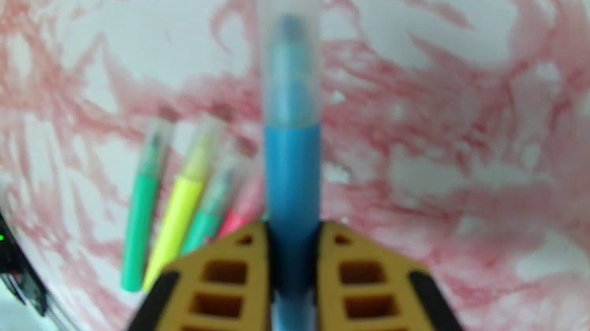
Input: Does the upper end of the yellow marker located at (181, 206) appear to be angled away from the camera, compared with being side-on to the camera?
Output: no
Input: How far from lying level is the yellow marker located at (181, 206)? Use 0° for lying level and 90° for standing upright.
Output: 3 deg
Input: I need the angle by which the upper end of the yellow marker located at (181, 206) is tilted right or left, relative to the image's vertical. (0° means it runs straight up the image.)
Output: right by 21 deg
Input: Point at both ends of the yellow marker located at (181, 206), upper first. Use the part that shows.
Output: (217, 118) and (150, 292)
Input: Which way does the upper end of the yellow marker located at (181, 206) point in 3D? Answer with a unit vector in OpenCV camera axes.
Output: (0.41, -0.89, -0.18)
